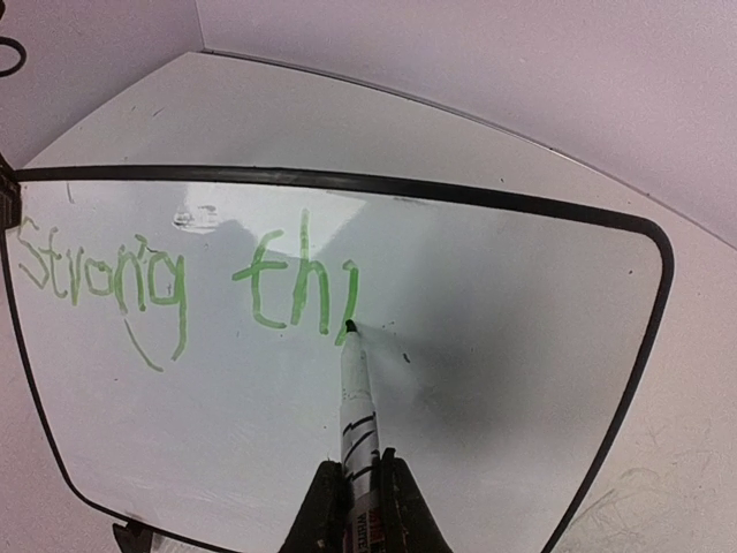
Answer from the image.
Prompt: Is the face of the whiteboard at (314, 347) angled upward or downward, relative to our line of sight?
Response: down

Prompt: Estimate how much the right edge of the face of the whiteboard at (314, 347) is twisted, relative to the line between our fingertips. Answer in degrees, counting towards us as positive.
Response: 5

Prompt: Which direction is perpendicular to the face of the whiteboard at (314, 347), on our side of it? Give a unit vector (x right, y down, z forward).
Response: x=-0.07, y=0.28, z=-0.96

